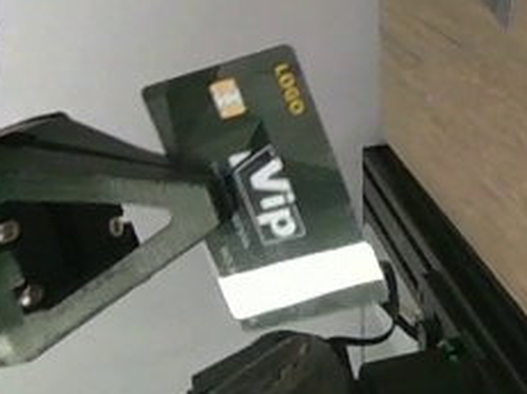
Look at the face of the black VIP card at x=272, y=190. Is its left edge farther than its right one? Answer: yes
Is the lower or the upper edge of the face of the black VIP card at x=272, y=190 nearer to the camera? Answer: upper
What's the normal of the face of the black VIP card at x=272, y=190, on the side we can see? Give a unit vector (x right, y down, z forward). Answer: (-0.50, 0.35, -0.79)
